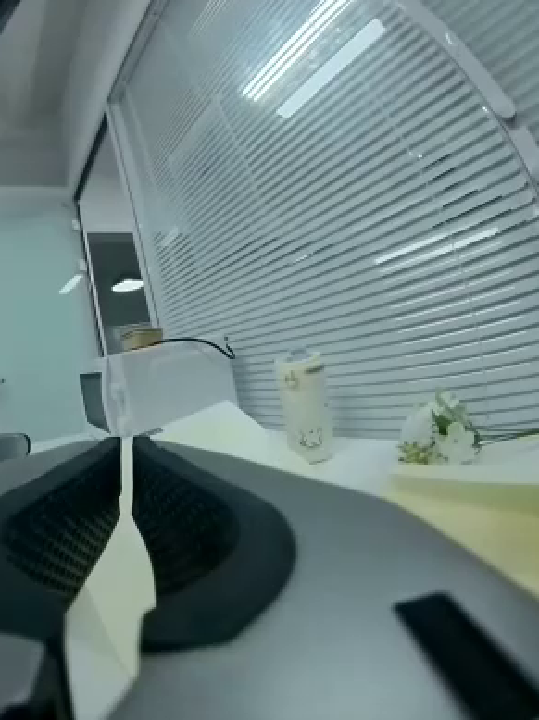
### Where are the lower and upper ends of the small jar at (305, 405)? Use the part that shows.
(312, 462) and (296, 351)

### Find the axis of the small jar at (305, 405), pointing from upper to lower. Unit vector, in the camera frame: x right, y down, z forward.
[0.18, 0.97, 0.16]

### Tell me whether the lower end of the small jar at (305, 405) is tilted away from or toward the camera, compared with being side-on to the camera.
Away

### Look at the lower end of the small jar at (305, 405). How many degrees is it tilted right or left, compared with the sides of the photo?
8 deg right

